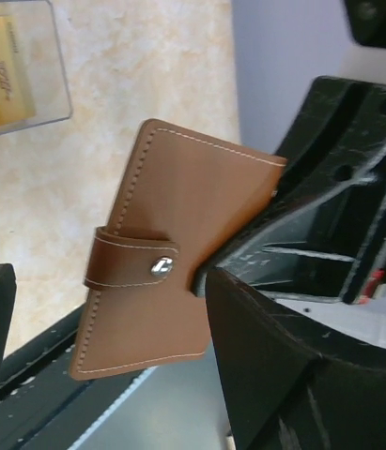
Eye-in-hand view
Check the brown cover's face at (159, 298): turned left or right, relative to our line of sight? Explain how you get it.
Normal (right, down, forward): x=0.65, y=0.37, z=-0.67
Result: Right
